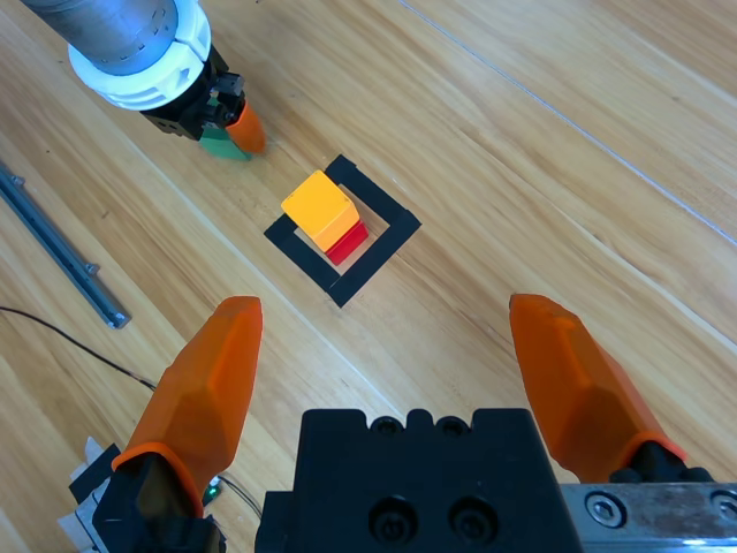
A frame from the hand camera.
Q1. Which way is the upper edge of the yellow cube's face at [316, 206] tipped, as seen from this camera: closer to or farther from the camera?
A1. farther

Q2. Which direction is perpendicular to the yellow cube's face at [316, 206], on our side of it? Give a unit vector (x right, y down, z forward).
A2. x=-0.12, y=-0.21, z=-0.97

